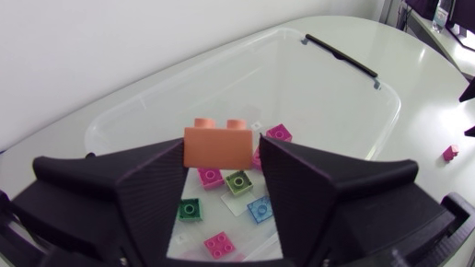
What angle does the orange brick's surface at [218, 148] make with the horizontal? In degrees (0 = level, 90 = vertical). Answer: 36°
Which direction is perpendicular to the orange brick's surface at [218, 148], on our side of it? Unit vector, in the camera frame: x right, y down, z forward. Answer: x=0.14, y=0.03, z=-0.99
